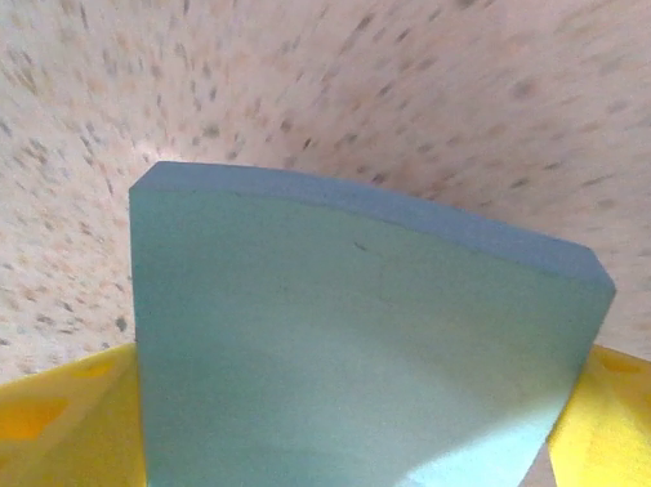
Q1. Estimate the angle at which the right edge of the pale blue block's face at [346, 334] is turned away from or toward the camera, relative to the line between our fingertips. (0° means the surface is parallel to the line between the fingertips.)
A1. Toward the camera by 3 degrees

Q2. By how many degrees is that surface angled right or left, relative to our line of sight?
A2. Left by 4 degrees

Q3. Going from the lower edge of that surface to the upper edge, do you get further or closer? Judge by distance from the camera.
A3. Closer

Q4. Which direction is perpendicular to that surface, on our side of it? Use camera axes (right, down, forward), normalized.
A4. (-0.09, 0.43, -0.90)

